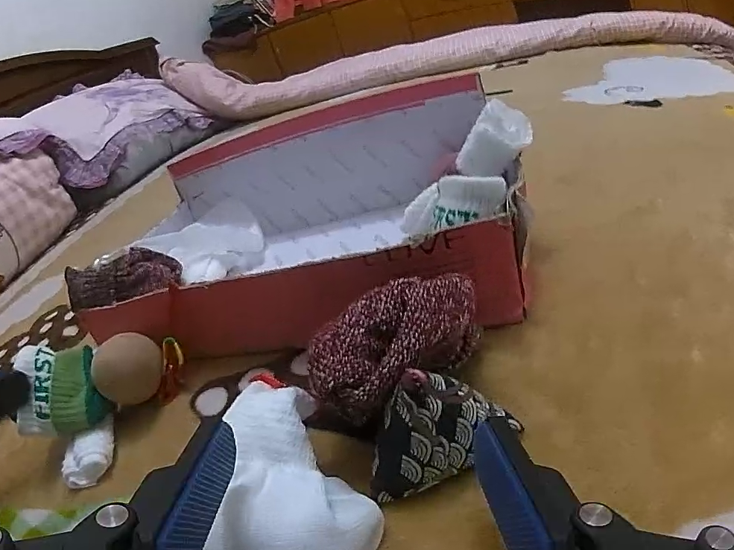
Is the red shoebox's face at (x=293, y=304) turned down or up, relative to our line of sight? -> down
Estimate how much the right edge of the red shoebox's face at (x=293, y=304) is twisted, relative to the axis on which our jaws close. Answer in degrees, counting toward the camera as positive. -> 11
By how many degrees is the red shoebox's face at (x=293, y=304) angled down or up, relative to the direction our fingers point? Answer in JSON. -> {"direction": "down", "degrees": 26}
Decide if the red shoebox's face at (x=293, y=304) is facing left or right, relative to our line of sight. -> left
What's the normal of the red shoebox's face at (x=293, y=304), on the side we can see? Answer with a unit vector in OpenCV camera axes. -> [-0.17, 0.58, -0.79]
